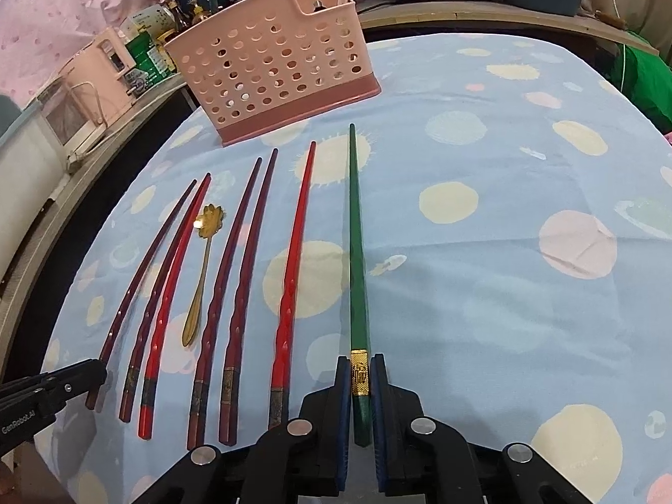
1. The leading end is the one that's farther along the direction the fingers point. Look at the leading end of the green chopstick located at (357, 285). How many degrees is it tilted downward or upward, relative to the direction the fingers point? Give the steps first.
Ends: upper (352, 123); lower (363, 446)
Axis, lower to upper (right, down, forward): x=0.02, y=-0.74, z=0.67
Fingers: x=0.08, y=-0.14, z=0.99
Result: 40° up
